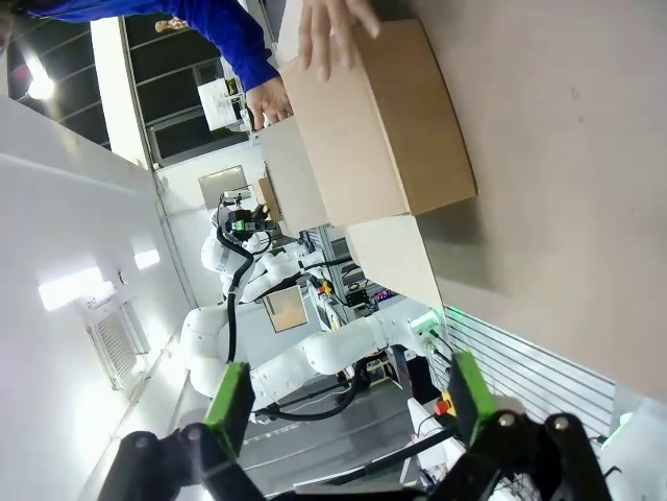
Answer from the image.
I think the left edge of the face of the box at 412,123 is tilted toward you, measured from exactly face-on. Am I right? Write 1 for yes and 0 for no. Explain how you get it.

Normal (right, down, forward): [0.24, 0.07, -0.97]
Result: 1

